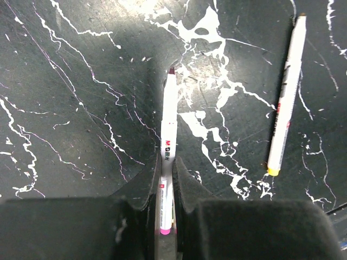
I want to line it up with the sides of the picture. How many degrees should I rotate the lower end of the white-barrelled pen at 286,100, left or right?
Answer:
Turn it 11 deg right.
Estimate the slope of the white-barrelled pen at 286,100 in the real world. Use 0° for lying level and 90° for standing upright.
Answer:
1 deg.
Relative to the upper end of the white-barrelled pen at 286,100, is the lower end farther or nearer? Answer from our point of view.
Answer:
Farther.
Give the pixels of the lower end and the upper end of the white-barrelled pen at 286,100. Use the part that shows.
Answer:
271,175 and 304,13
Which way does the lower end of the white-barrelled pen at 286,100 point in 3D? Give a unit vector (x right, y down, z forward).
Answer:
(0.01, 0.92, 0.39)
